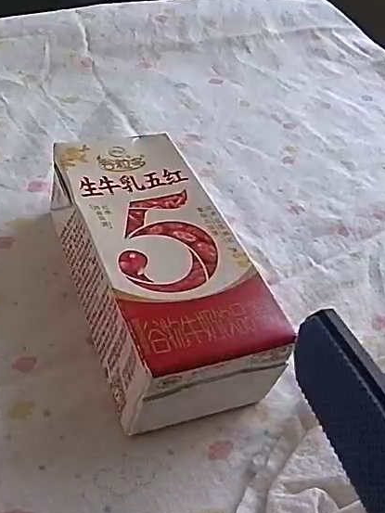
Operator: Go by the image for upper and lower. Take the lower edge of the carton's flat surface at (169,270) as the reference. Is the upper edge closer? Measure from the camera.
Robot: No
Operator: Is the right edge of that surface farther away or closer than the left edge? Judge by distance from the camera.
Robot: Farther away
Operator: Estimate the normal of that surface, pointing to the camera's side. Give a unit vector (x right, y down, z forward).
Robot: (0.20, -0.72, -0.67)
